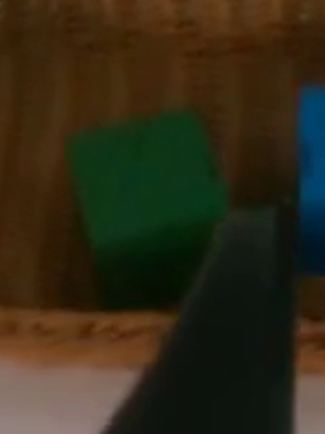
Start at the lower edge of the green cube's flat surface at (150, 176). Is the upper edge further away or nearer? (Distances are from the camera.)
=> further away
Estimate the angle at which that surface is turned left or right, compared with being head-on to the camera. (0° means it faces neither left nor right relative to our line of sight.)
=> 6° left
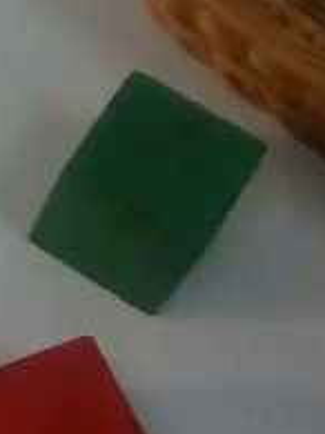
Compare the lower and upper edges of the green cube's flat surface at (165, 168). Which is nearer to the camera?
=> the lower edge
